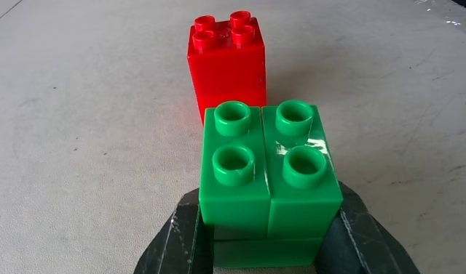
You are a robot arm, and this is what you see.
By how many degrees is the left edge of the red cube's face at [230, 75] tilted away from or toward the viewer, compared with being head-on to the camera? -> 3 degrees away
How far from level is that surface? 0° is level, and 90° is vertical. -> 90 degrees
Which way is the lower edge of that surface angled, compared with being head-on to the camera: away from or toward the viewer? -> Away
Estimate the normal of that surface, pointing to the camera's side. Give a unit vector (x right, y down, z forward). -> x=-0.04, y=0.66, z=-0.75
